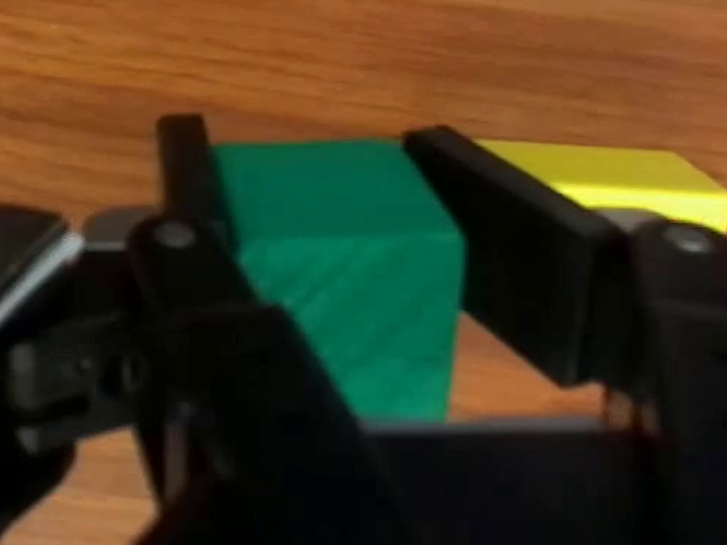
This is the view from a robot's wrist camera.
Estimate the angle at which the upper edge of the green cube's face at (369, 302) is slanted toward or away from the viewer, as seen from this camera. toward the viewer by 32°
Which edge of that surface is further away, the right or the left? the right edge
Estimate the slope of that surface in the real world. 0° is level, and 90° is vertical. 8°
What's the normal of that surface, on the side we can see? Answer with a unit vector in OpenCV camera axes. [0.22, 0.49, -0.84]
